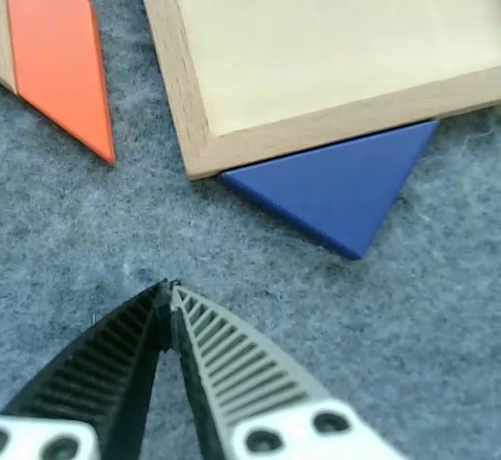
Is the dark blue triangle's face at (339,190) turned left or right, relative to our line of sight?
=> right
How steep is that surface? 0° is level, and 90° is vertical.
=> 2 degrees
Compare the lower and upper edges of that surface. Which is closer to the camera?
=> lower
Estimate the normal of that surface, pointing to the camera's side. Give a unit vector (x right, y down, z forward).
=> (0.10, -0.08, -0.99)
